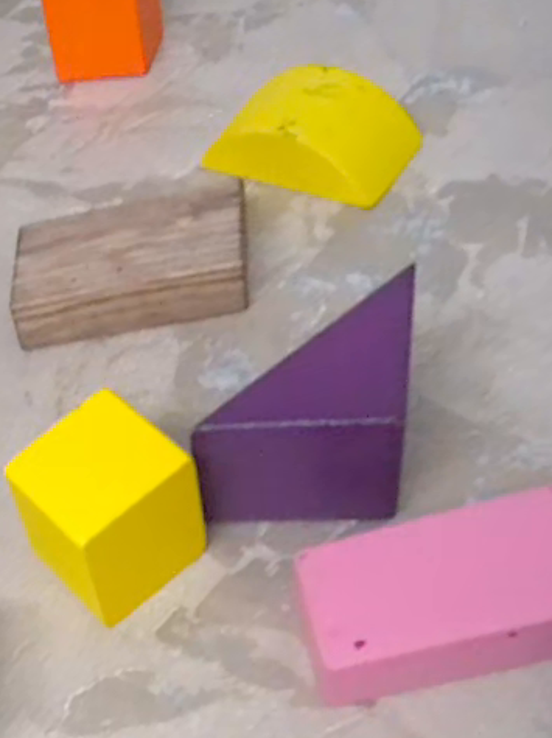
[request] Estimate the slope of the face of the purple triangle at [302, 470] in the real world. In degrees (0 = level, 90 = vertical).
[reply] 89 deg.
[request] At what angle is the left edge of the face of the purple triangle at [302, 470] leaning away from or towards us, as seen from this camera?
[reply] Away by 5 deg.
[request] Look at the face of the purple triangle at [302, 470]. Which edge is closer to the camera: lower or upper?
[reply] Upper.
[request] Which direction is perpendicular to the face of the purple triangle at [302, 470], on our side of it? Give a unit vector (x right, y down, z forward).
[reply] x=-0.06, y=0.68, z=-0.73
